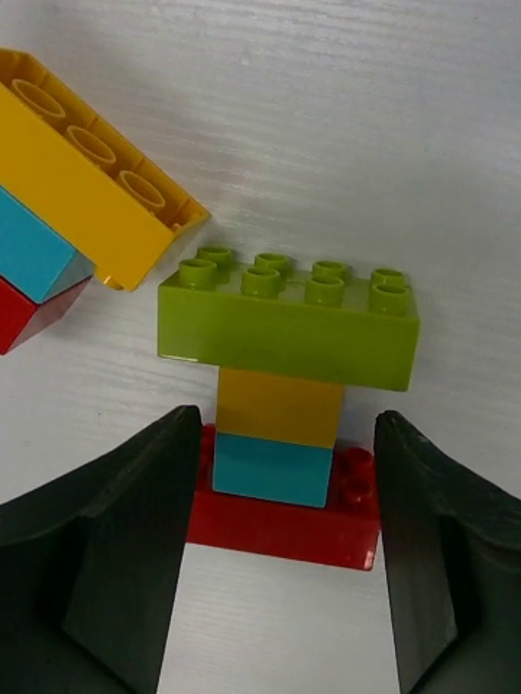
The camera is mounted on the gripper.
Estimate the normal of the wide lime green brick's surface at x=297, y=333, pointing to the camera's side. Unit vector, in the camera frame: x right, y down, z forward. [-0.18, 0.31, -0.93]
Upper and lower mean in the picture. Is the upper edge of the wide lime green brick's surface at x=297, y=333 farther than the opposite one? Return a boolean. False
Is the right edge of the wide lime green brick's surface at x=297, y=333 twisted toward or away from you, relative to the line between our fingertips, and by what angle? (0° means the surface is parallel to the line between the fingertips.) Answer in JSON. {"direction": "toward", "degrees": 6}
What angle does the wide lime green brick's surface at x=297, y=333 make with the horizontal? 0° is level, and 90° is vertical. 3°
